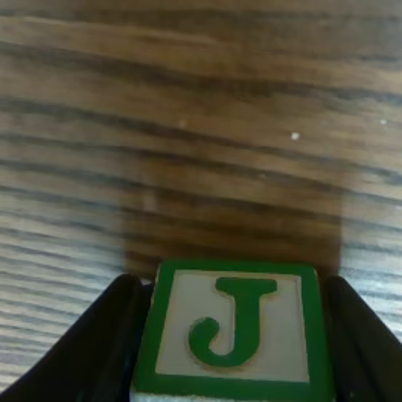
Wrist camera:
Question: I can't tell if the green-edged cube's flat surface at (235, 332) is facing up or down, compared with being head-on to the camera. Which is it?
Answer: Up

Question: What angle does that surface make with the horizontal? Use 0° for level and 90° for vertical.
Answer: 84°

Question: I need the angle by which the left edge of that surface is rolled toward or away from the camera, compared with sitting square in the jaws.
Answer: Away from the camera by 1°

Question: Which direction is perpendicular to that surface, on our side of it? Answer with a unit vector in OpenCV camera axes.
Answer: [-0.02, -0.77, -0.64]

